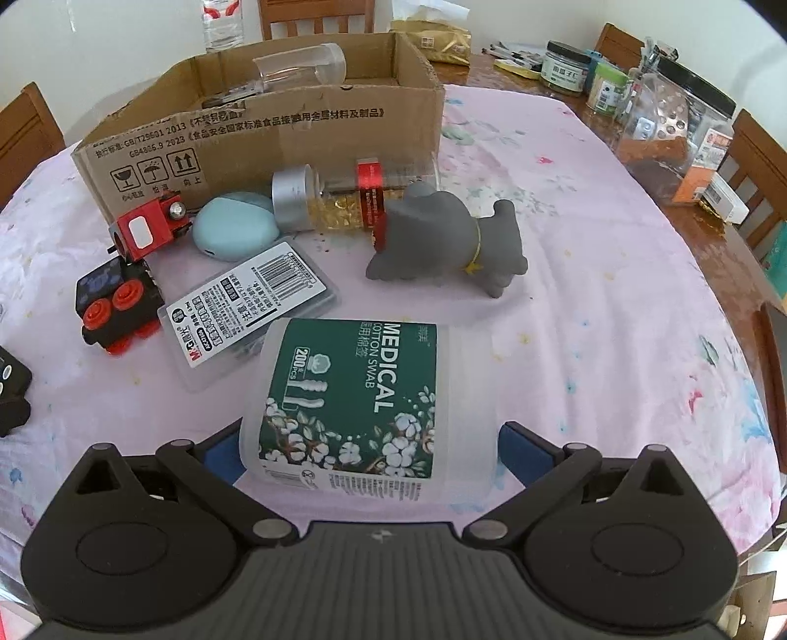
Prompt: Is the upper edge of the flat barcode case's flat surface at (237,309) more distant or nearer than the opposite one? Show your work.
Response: Normal (right, down, forward): x=0.06, y=-0.57, z=-0.82
Result: more distant

